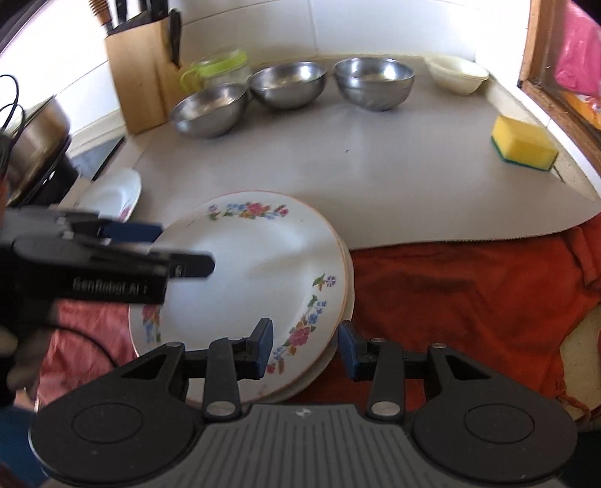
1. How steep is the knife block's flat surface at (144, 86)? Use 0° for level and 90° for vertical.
89°.
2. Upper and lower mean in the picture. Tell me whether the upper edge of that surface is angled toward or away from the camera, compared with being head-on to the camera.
Toward the camera.
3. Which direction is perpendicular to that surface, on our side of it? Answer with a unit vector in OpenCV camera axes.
x=0.05, y=0.81, z=-0.58
